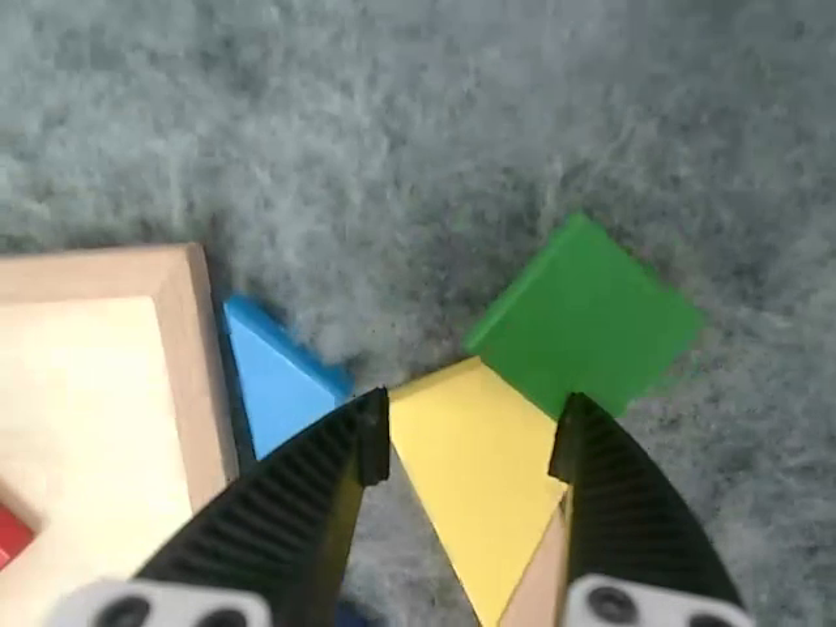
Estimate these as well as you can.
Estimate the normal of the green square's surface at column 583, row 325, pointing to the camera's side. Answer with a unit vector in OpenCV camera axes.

(-0.06, 0.27, -0.96)

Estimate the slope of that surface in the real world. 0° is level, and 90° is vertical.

1°

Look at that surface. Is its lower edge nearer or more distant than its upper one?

more distant

